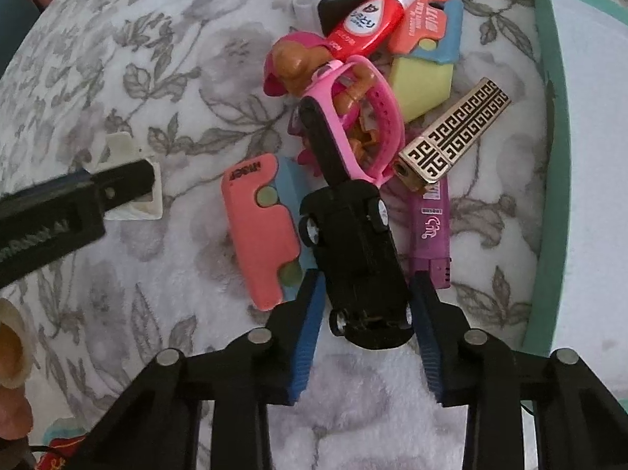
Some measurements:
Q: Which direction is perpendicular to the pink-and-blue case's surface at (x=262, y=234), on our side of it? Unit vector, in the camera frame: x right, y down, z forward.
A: [-0.16, -0.14, -0.98]
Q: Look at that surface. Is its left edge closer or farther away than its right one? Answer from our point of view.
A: Farther away.
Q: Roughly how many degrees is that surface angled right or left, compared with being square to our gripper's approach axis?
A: Left by 1 degree.
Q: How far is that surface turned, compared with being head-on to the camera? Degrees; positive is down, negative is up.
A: -8
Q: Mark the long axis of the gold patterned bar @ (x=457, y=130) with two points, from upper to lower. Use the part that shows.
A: (x=500, y=86) and (x=414, y=174)
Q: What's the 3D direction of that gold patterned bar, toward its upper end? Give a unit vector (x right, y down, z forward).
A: [0.72, -0.68, 0.16]
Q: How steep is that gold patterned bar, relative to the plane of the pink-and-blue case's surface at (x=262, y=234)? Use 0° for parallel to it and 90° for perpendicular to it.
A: 11 degrees.
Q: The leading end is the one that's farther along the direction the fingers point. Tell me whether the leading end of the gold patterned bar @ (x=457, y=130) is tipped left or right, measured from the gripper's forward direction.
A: Right.
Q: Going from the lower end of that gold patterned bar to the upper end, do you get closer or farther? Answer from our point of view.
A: Farther.
